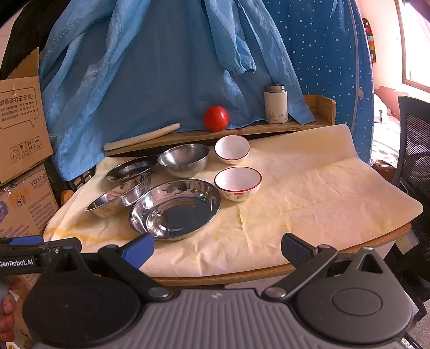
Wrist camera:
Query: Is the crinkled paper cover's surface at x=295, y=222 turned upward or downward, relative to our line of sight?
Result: upward
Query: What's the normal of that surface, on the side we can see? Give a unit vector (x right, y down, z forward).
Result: x=-0.12, y=-0.87, z=-0.47
